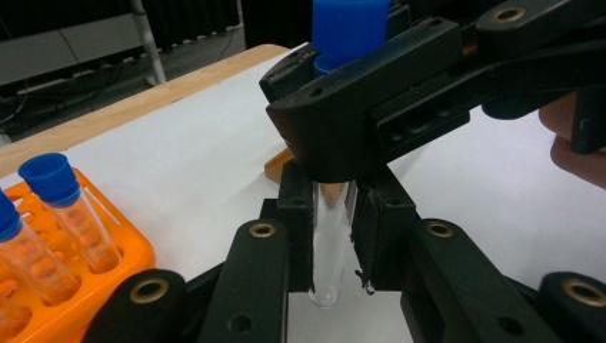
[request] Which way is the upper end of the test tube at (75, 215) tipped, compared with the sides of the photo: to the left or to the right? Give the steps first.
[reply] Ends: upper (36, 156); lower (111, 269)
Result: Left.
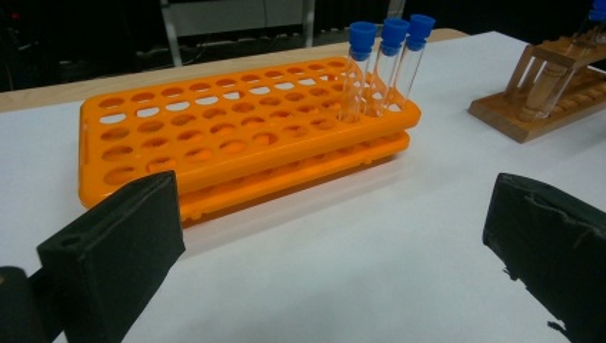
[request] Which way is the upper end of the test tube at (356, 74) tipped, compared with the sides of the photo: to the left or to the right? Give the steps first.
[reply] Ends: upper (364, 21); lower (349, 122)
Result: Right.
